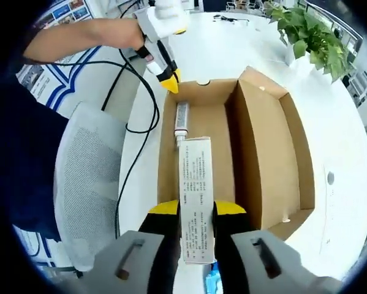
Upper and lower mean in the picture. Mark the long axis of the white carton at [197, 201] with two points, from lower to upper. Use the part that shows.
[199, 263] and [195, 137]
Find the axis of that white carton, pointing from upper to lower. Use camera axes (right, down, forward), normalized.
[0.00, 0.97, -0.26]
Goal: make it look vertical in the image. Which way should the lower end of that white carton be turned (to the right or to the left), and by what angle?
Turn it left by 2°
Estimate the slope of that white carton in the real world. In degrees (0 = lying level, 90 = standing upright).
5°
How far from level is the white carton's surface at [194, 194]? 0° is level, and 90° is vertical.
5°
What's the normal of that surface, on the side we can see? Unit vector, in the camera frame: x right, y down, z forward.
[-0.21, -0.25, -0.95]
